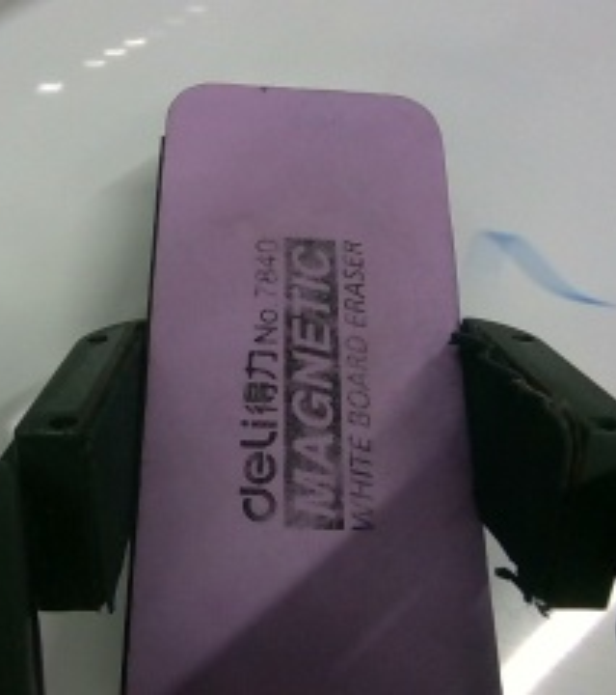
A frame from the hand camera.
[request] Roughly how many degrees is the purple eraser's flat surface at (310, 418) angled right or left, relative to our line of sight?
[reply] 9° right
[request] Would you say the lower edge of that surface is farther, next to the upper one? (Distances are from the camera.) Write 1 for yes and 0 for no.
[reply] 0
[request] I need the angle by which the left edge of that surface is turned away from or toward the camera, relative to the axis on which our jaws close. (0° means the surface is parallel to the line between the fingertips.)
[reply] 3° toward
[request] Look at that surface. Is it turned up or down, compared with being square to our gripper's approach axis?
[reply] Up
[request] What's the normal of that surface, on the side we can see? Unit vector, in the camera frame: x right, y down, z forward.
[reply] (0.15, -0.35, -0.93)
